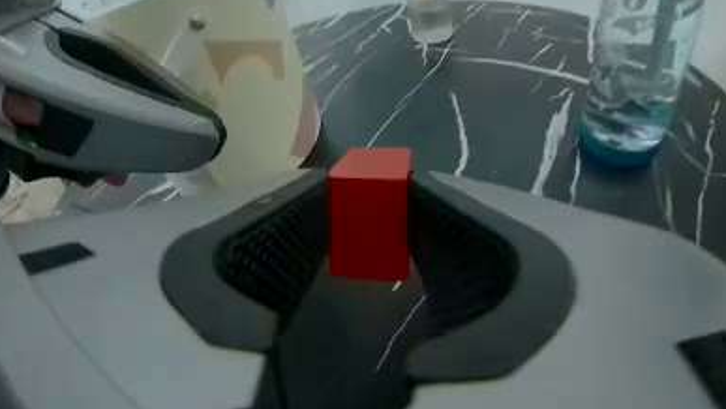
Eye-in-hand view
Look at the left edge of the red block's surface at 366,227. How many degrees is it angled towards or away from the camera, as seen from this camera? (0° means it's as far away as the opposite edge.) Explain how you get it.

Normal (right, down, forward): (-0.08, 0.29, -0.95)
Result: away by 4°

